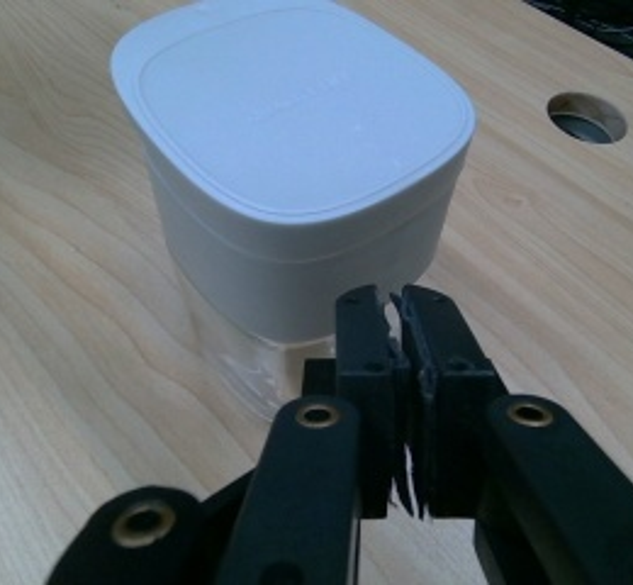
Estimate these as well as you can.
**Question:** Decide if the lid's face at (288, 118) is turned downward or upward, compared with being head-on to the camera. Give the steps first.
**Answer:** Normal (right, down, forward): [0.06, -0.54, -0.84]
Result: up

